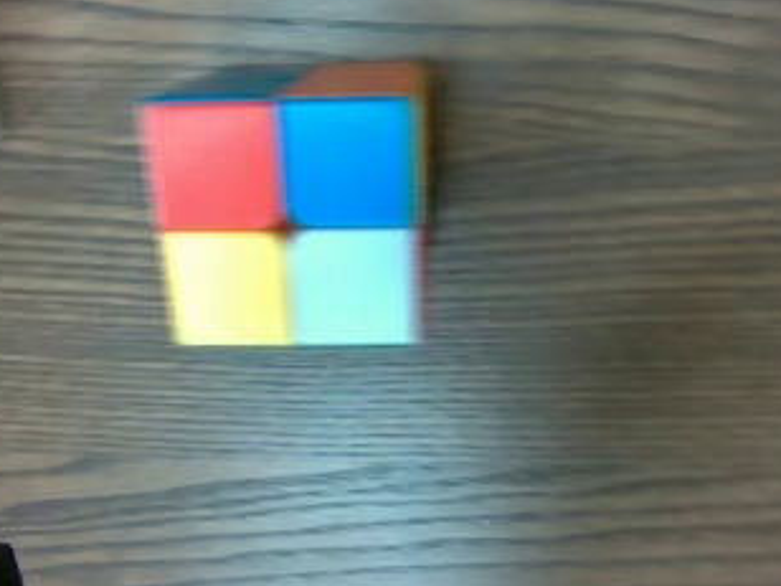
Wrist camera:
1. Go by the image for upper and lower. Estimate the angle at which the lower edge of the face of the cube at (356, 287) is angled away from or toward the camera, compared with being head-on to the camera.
Away by 22°.
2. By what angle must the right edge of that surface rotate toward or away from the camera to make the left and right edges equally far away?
Turn it away from the camera by 7°.
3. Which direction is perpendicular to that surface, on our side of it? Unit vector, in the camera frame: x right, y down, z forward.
[-0.07, 0.38, -0.92]
